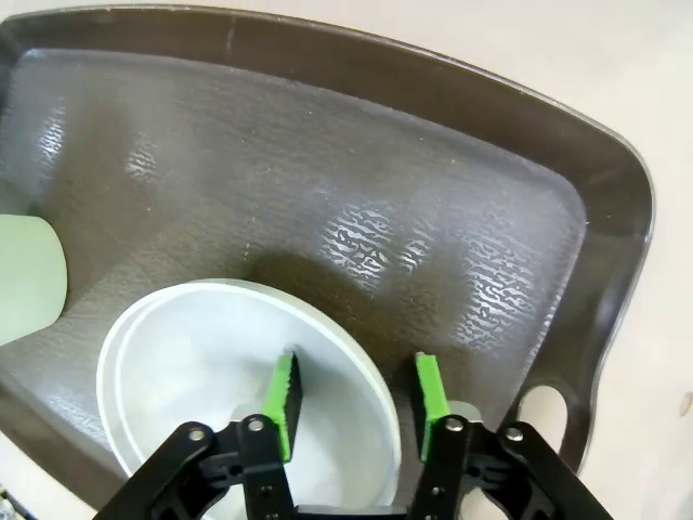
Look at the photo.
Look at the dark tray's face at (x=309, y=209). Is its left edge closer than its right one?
No.
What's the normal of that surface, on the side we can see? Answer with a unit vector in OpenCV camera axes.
[-0.14, 0.13, -0.98]
